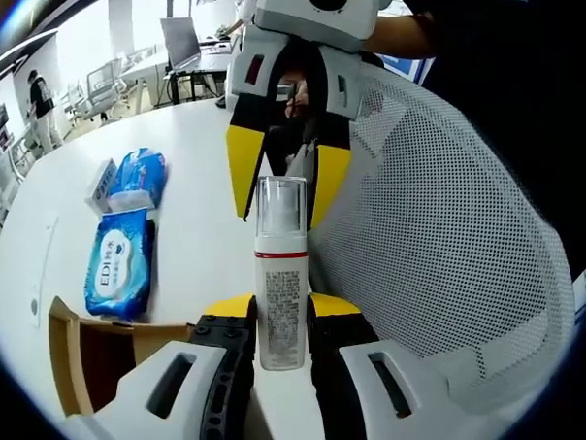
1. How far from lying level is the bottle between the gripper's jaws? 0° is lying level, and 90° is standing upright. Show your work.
Ends: upper column 279, row 176; lower column 284, row 369
Axis, lower to upper (right, down, forward): [-0.03, -1.00, 0.02]
Up: [0.11, -0.57, -0.81]
Result: 33 degrees.
